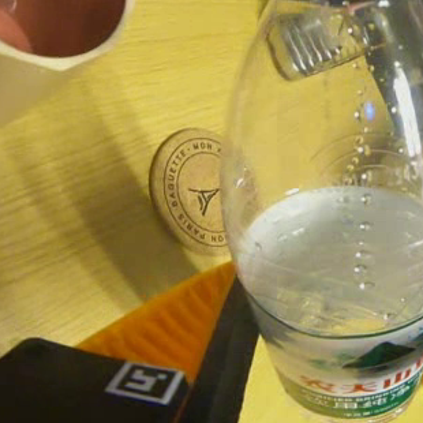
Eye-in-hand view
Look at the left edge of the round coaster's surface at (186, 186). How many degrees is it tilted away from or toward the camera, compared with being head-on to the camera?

35° toward the camera

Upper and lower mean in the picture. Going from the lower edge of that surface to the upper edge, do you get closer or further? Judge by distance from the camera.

Further

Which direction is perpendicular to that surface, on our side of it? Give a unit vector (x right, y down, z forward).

[0.58, -0.25, -0.77]

